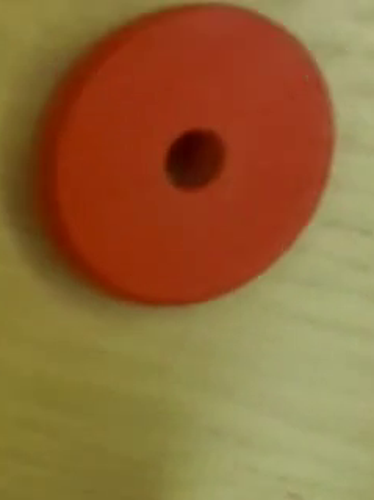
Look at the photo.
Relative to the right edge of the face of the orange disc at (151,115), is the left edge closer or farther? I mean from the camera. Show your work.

Normal (right, down, forward): (0.34, 0.12, -0.93)
Result: closer

